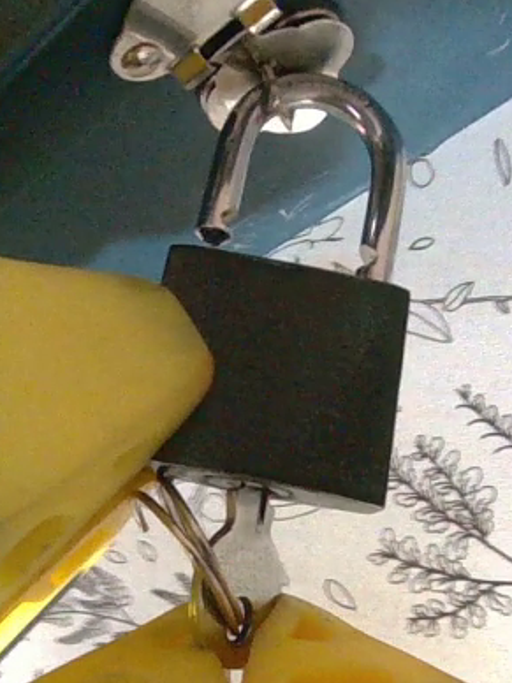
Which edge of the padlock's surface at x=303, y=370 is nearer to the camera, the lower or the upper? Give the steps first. Normal (right, down, forward): x=0.13, y=-0.29, z=-0.95
Result: Lower.
